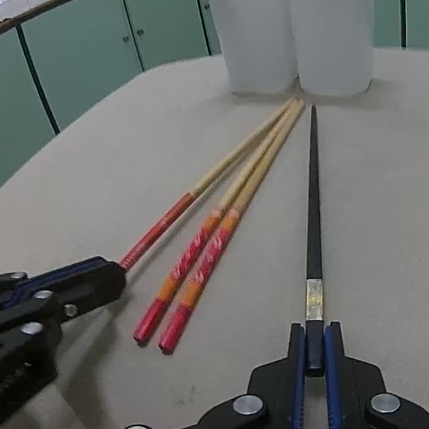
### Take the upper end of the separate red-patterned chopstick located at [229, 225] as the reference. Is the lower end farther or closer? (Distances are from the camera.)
Closer.

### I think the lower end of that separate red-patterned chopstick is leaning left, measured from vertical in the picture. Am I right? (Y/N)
Y

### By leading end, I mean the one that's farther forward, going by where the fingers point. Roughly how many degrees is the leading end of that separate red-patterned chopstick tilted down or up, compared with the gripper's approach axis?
Up by 30 degrees.

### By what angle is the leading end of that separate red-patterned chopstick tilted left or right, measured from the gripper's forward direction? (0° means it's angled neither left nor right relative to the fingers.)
Right by 14 degrees.

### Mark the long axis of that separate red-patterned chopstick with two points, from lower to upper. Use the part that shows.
[163, 351] and [302, 102]

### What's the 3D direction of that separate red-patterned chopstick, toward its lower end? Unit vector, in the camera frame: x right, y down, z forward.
x=-0.40, y=0.64, z=-0.66

